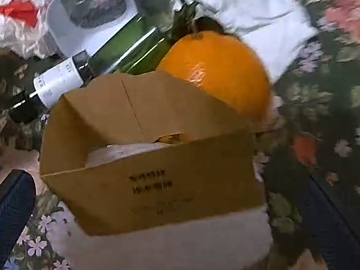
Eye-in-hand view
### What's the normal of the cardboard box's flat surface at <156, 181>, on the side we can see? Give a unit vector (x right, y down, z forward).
[0.06, 0.62, -0.79]

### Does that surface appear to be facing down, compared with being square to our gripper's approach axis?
yes

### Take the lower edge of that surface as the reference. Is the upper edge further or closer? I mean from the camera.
closer

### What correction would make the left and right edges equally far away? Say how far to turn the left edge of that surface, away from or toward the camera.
0°

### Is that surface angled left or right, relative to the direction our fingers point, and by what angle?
1° right

